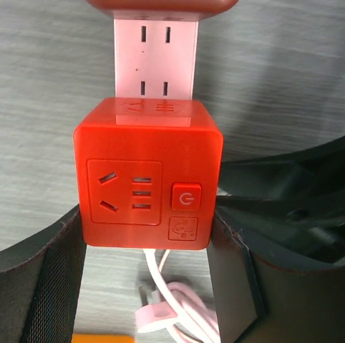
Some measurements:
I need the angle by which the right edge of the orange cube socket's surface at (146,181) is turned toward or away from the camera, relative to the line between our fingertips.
2° toward.

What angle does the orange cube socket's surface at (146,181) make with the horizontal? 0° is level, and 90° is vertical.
3°.

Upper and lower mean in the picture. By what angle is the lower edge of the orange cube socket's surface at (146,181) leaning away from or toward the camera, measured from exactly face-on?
24° away.

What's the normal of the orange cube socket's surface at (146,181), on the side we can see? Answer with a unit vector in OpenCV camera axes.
[0.04, 0.37, -0.93]

